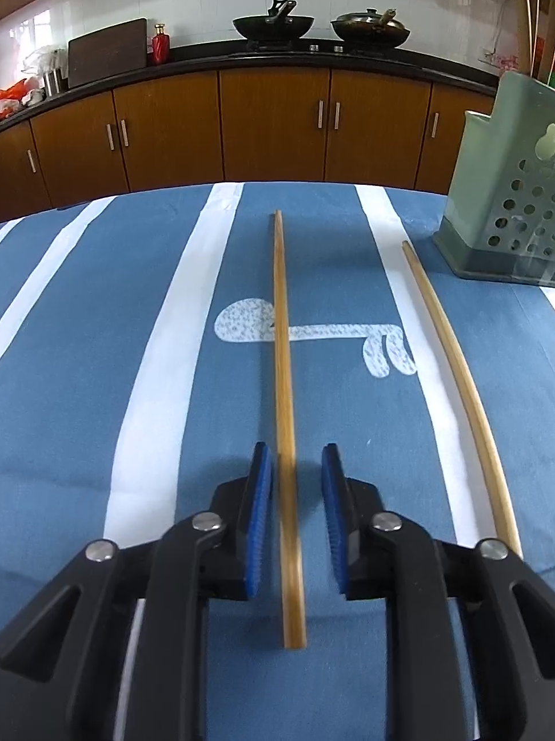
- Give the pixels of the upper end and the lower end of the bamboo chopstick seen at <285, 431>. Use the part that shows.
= <277, 210> and <296, 648>
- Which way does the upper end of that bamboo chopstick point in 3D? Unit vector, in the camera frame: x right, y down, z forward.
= [-0.02, -0.78, 0.62]
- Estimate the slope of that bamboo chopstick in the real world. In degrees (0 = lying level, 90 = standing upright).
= 0 degrees.
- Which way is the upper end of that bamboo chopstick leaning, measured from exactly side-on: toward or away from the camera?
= Away.
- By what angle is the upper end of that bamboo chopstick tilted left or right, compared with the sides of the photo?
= Left by 2 degrees.
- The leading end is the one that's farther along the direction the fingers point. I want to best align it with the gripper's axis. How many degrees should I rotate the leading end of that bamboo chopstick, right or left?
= Turn it right by 4 degrees.
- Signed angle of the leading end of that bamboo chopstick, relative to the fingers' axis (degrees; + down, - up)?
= -36
